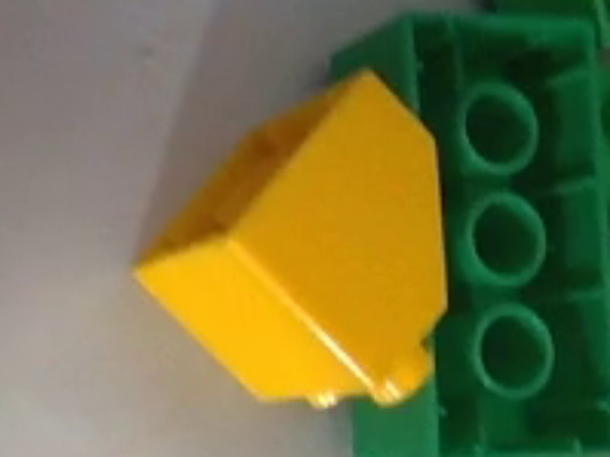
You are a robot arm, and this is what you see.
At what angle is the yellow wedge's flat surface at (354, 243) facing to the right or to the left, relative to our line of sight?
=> right by 32°
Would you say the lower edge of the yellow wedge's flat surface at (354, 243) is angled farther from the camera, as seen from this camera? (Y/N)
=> N
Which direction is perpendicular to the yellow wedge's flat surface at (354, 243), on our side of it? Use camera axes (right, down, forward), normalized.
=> [0.49, -0.17, -0.85]
